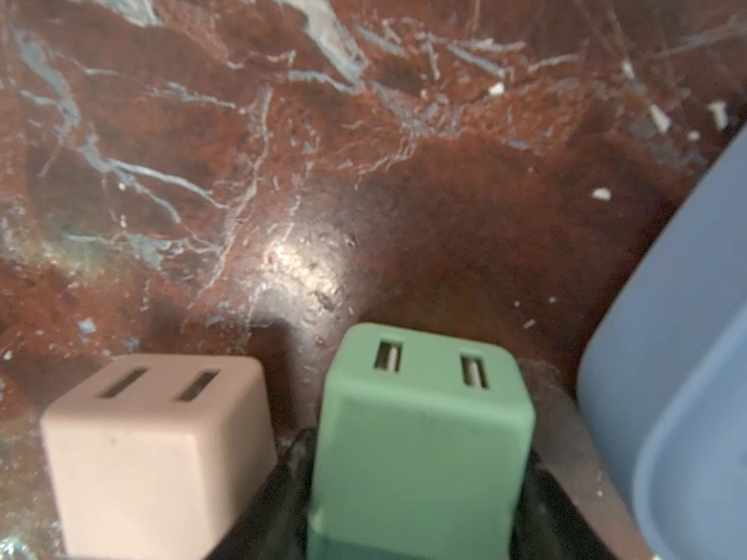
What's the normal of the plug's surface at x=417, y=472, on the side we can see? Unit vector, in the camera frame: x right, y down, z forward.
(-0.11, 0.25, -0.96)
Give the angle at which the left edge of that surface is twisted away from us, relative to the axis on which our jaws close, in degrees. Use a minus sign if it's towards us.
2
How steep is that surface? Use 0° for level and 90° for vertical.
7 degrees.
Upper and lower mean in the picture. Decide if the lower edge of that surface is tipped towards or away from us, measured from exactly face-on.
Away from us.
